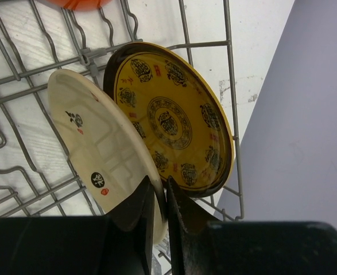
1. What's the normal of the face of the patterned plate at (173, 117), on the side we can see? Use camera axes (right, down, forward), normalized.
[-0.66, 0.47, -0.58]
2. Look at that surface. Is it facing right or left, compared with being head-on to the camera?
left
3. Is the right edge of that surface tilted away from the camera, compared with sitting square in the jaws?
nope
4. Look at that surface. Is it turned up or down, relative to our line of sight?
down
